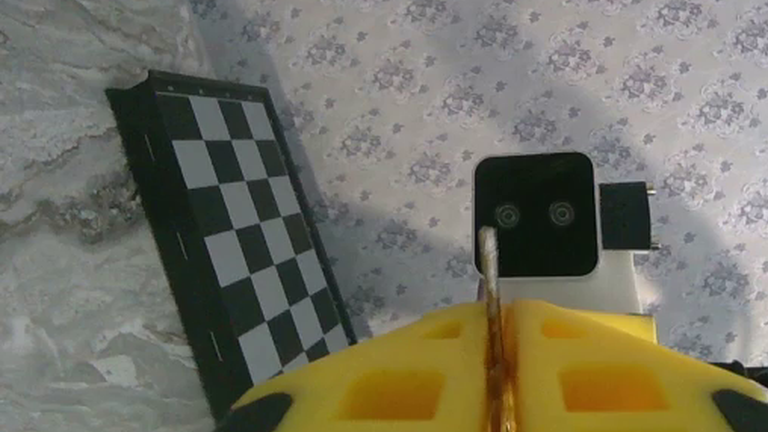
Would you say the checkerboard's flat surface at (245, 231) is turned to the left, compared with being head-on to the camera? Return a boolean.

false

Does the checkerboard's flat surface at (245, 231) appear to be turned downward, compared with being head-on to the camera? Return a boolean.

false

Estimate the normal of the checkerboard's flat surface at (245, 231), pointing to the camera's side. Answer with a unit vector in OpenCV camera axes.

[0.88, -0.33, -0.35]

